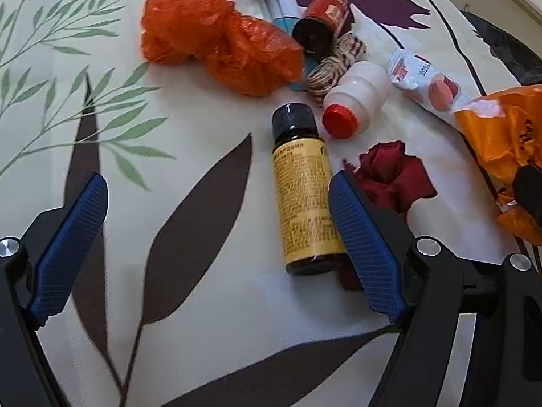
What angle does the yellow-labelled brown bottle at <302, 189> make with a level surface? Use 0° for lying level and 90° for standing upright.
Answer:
3 degrees
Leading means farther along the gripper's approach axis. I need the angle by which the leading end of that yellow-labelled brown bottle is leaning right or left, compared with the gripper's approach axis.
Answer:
0 degrees
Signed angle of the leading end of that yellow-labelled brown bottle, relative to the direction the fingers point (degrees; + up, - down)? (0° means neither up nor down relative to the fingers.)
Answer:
31
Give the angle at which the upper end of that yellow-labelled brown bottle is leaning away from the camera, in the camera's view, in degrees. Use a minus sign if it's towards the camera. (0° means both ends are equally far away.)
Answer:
27
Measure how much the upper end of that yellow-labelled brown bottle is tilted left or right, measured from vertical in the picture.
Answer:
left by 8 degrees
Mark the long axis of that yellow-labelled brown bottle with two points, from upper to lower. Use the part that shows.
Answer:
<288, 104> and <313, 274>
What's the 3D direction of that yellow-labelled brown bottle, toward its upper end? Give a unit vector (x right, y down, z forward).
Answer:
x=-0.09, y=-0.91, z=0.41
